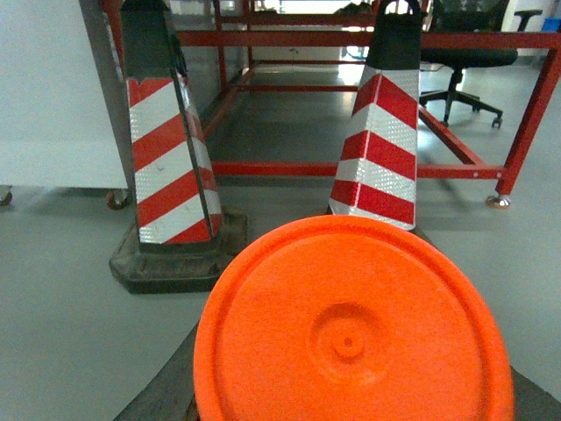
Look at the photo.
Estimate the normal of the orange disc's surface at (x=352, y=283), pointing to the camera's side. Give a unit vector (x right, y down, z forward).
(-0.06, -0.17, -0.98)
